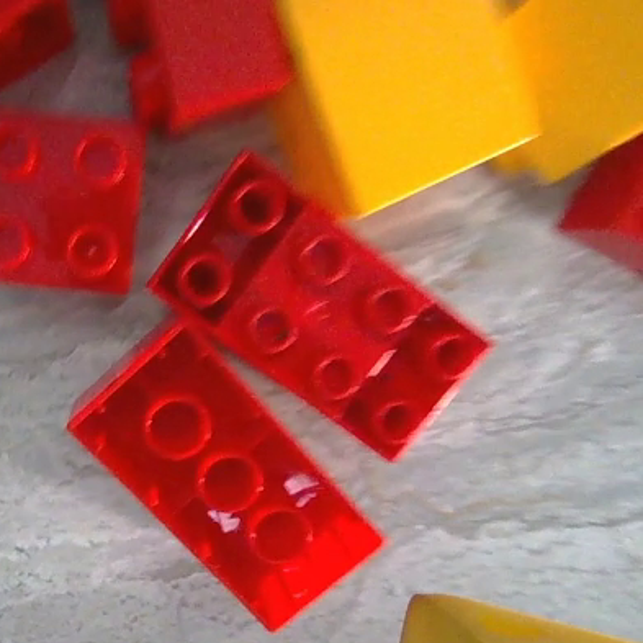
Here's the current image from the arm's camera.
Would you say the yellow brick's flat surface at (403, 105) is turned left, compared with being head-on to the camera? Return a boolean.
false

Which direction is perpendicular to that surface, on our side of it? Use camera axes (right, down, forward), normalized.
x=0.29, y=0.14, z=-0.94

